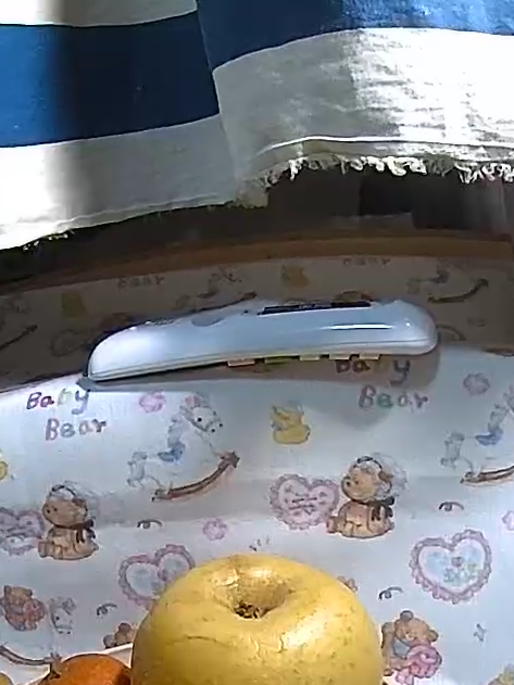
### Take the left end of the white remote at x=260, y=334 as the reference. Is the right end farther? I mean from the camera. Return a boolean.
false

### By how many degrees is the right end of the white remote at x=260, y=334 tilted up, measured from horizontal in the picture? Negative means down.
5

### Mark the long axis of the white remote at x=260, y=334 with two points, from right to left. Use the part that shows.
x=436, y=327 and x=86, y=359

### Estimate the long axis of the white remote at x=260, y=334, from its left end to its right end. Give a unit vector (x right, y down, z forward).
x=0.97, y=-0.09, z=-0.21

